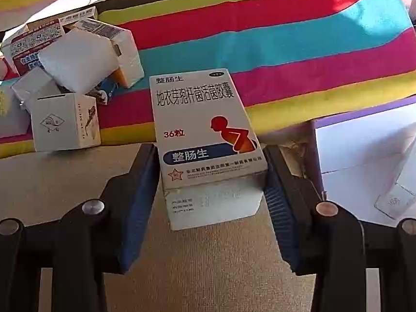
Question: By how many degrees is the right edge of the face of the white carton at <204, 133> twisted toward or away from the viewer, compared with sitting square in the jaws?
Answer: Away from the viewer by 4°

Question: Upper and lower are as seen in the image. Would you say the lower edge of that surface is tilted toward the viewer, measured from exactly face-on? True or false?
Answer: True

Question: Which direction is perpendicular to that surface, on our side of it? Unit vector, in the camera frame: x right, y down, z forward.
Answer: [0.07, -0.55, -0.84]

